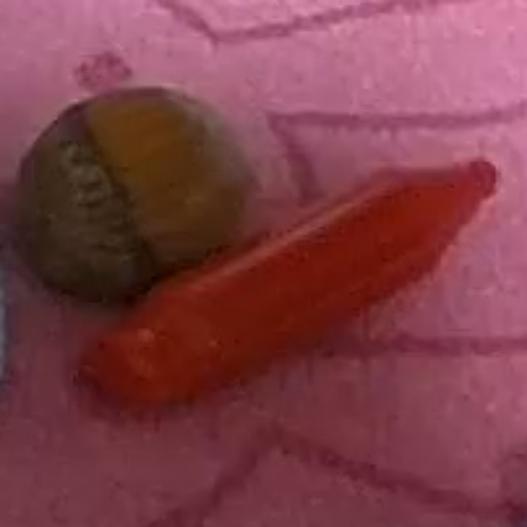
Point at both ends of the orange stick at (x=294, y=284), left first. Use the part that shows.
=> (x=90, y=393) and (x=495, y=172)
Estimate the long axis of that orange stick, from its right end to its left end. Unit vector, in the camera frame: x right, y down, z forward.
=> (-0.77, 0.41, -0.48)
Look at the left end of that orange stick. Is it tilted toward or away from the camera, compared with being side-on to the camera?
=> Toward.
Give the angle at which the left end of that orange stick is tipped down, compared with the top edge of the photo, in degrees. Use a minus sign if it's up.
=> 29
